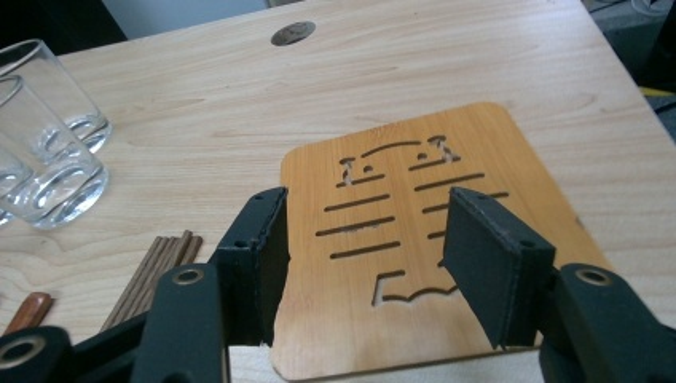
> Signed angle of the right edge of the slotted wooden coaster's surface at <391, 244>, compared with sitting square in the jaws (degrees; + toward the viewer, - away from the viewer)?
15
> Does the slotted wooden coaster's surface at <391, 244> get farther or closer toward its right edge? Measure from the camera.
Closer.
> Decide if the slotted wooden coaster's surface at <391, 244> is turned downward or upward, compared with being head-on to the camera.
Up.
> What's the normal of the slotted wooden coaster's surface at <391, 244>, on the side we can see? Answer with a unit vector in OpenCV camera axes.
[-0.25, -0.62, -0.74]
